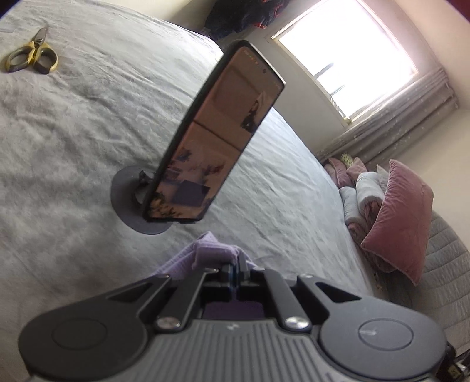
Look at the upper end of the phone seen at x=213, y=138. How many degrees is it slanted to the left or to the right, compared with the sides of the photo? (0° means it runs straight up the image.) to the right by 31°
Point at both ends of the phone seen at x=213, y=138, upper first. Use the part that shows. x=268, y=53 and x=164, y=228
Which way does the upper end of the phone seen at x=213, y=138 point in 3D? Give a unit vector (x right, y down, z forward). [0.52, -0.82, -0.25]
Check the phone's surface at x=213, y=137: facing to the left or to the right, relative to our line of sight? to the right
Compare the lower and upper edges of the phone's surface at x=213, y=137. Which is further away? the lower edge
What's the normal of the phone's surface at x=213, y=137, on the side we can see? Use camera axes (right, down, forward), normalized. [0.64, 0.56, -0.53]
